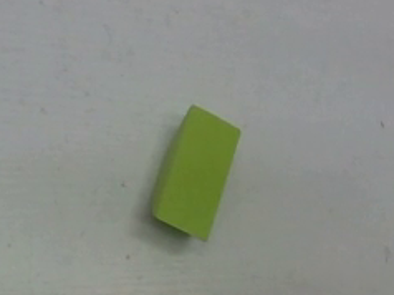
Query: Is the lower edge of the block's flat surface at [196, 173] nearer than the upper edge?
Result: yes
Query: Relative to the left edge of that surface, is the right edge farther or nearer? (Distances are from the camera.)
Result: farther
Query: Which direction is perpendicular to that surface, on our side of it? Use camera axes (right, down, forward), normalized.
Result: x=0.42, y=-0.38, z=-0.82
